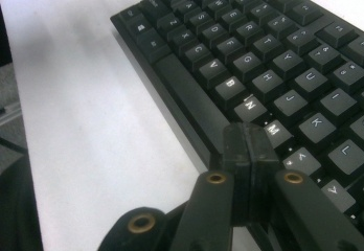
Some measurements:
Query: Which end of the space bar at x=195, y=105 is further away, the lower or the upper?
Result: Upper
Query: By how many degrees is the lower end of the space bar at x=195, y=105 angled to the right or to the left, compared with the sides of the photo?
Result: Right by 35 degrees
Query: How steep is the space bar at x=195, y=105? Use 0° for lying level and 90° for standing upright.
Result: 0 degrees
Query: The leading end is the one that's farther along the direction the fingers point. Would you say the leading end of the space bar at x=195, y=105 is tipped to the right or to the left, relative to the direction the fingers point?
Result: Left
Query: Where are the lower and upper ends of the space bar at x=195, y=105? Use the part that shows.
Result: x=226, y=149 and x=163, y=58
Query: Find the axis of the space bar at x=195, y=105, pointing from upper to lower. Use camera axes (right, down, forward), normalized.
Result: x=0.43, y=0.71, z=-0.56
